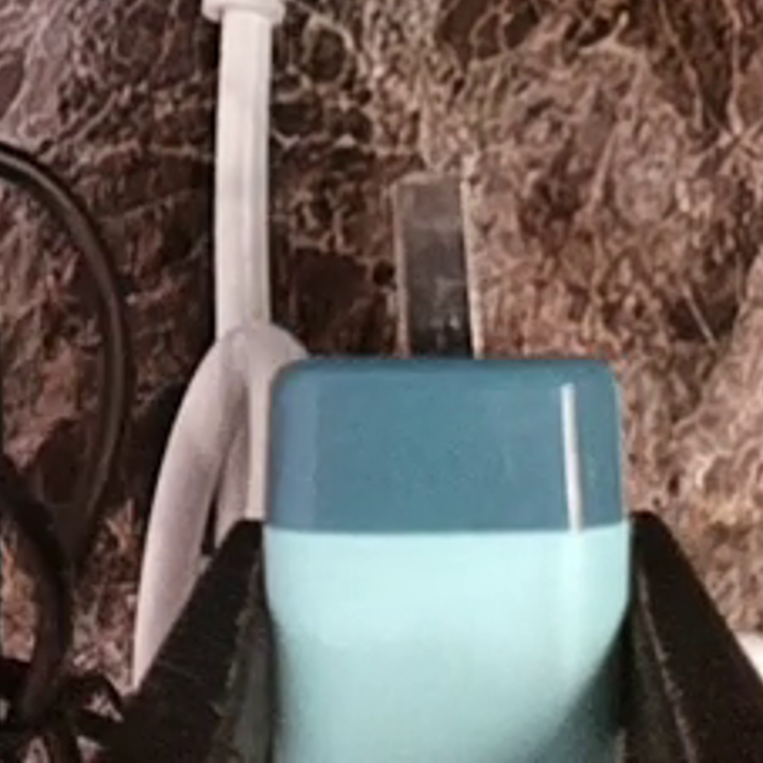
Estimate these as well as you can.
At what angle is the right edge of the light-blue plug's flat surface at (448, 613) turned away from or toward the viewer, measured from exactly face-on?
0°.

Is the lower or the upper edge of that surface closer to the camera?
Upper.

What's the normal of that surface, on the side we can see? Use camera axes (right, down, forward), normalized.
(-0.06, 0.14, -0.99)

